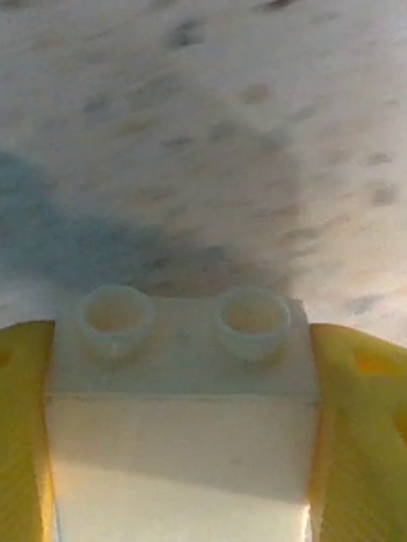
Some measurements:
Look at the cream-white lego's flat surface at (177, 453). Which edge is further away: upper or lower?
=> Lower
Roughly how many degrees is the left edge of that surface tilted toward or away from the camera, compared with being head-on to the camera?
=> 3° away
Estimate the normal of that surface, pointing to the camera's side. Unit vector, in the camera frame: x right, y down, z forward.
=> [0.00, 0.66, -0.75]
